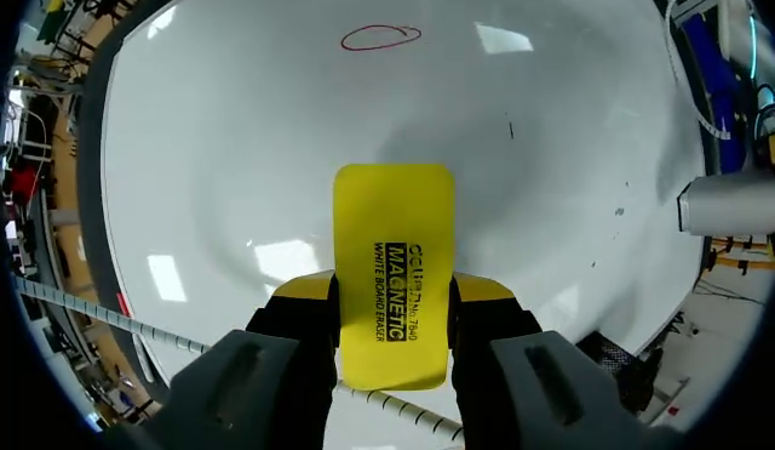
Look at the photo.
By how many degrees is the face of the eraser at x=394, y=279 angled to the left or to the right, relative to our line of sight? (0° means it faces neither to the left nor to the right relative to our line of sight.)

right by 1°

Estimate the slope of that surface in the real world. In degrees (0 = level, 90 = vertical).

6°

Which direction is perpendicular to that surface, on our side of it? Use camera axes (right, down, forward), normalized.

[-0.01, 0.06, -1.00]

